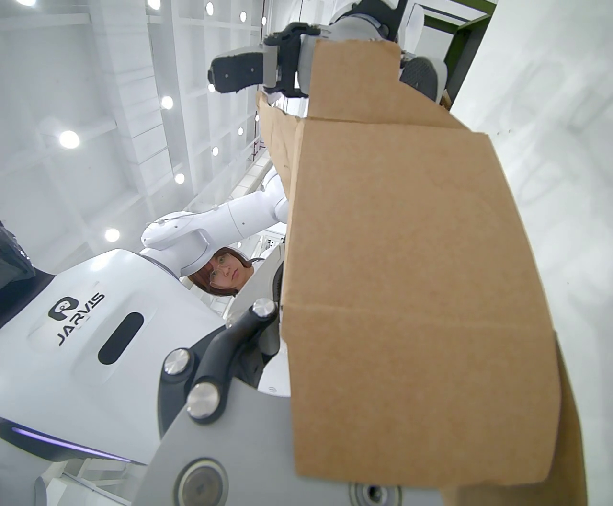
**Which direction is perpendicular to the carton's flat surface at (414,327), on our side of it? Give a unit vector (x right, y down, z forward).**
[-0.03, -0.32, -0.95]

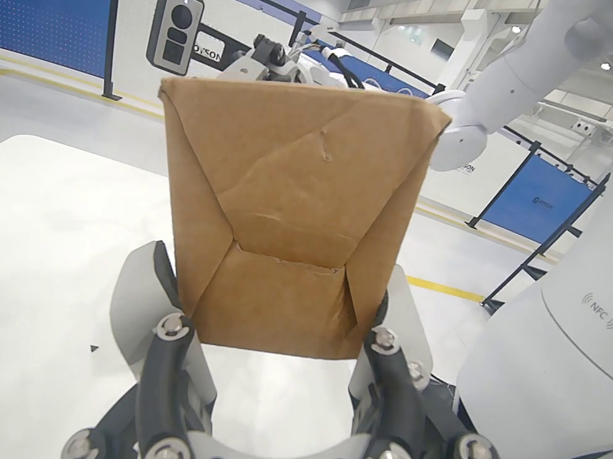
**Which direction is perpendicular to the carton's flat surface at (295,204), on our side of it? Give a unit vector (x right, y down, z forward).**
[0.03, 0.32, -0.95]

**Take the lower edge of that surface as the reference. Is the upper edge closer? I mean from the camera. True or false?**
True

